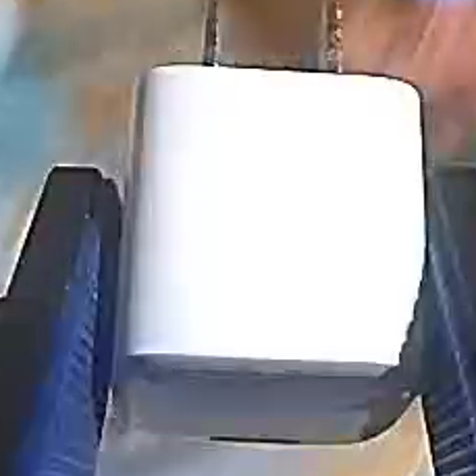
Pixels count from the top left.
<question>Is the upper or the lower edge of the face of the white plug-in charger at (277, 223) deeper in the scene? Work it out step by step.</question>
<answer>Normal (right, down, forward): (0.17, -0.36, -0.92)
Result: upper</answer>
